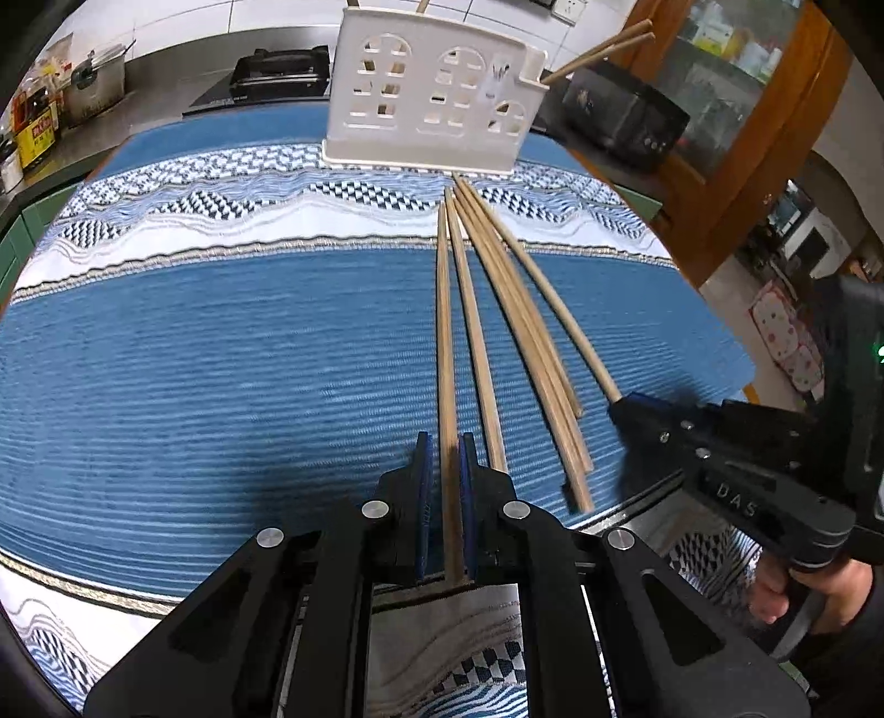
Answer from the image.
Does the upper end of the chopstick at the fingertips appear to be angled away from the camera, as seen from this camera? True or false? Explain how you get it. Ends: upper [439, 203]; lower [454, 584]
Axis, lower to upper (right, down, forward): [-0.03, -0.84, 0.54]
Result: true
